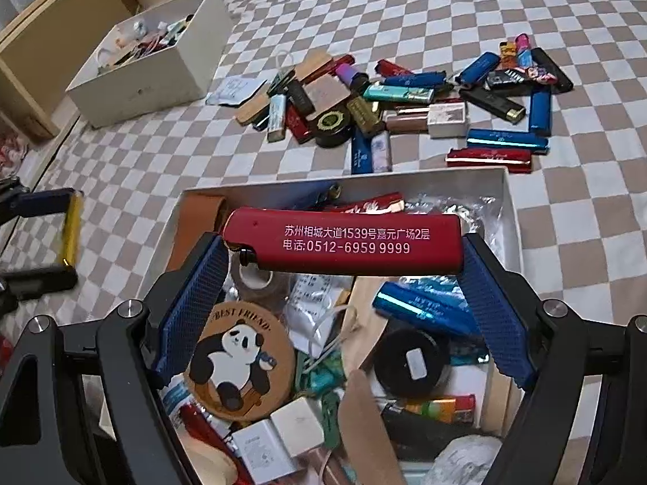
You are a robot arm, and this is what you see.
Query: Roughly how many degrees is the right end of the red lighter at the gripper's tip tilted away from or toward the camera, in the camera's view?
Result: Toward by 1°.
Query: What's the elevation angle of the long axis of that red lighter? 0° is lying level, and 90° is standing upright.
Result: 19°.
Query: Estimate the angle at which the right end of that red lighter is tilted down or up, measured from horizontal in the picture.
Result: Down by 3°.
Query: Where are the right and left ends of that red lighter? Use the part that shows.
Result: [463, 247] and [221, 234]
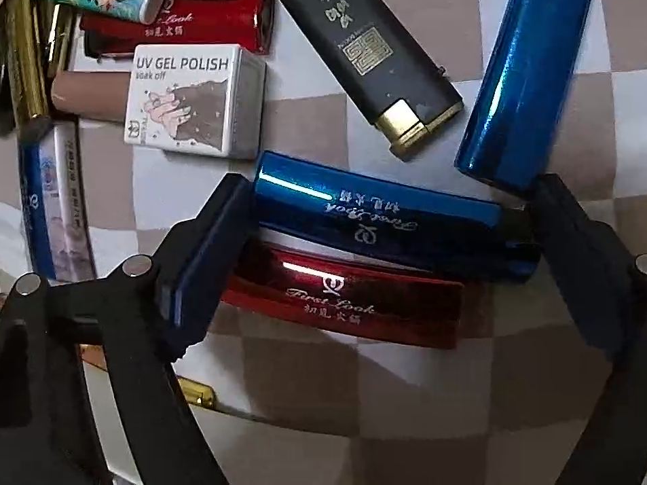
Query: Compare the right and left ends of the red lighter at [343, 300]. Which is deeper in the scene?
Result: Left.
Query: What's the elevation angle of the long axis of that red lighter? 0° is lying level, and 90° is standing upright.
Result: 1°.
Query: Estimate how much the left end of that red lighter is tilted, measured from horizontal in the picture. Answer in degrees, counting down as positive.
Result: -12
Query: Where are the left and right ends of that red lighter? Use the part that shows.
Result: [229, 269] and [459, 319]
